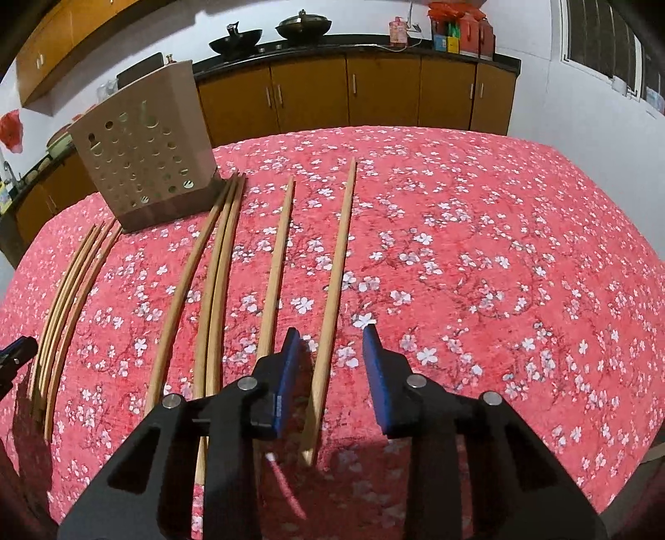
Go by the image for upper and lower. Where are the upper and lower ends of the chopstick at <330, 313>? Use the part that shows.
<354, 158> and <306, 465>
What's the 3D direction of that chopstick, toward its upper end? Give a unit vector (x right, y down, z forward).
x=0.13, y=-0.76, z=0.64
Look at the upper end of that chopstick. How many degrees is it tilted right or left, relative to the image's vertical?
Right by 9 deg
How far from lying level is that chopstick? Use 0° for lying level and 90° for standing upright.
0 deg
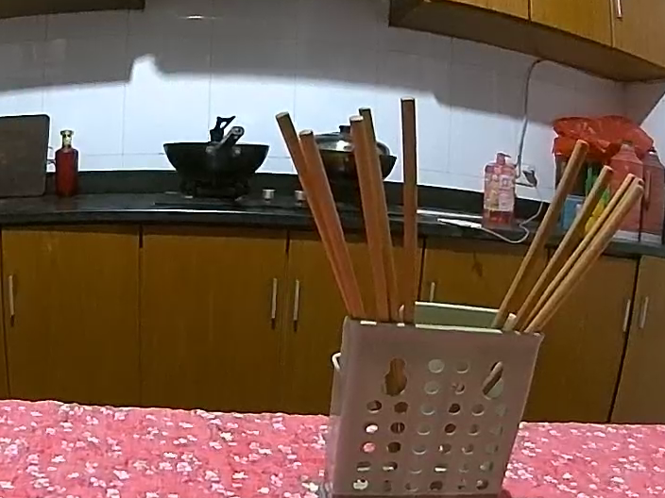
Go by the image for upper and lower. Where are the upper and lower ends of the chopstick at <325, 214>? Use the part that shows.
<289, 110> and <357, 320>
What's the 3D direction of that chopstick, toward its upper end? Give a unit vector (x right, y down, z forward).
x=-0.25, y=-0.82, z=-0.52
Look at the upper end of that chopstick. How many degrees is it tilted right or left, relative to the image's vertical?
Left by 18 deg
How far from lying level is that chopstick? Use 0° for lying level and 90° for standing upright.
57 deg
